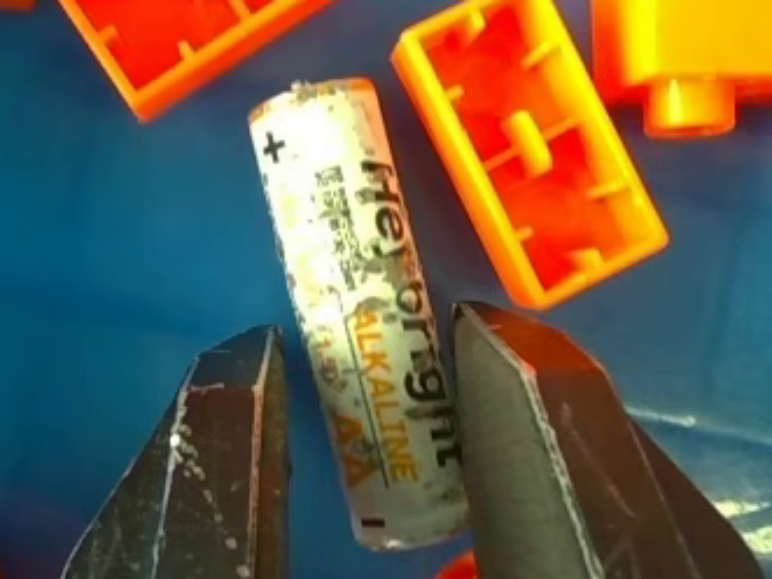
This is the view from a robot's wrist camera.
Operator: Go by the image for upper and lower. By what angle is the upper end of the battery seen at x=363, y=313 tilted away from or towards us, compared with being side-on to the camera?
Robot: Towards us by 3 degrees.
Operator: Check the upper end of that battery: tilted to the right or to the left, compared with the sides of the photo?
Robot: To the left.
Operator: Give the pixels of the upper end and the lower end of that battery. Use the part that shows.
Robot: x=313, y=80 and x=413, y=548
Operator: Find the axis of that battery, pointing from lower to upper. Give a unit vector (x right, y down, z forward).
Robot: (-0.21, -0.98, -0.03)
